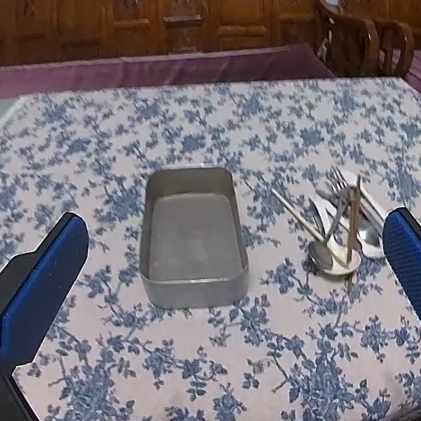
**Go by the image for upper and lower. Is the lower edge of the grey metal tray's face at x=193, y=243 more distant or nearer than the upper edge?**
Nearer.

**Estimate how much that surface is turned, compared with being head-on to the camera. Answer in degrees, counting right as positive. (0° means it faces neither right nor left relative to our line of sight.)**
-5

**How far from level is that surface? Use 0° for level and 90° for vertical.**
1 deg.

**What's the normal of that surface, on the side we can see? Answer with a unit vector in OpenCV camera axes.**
[-0.03, -0.73, -0.68]

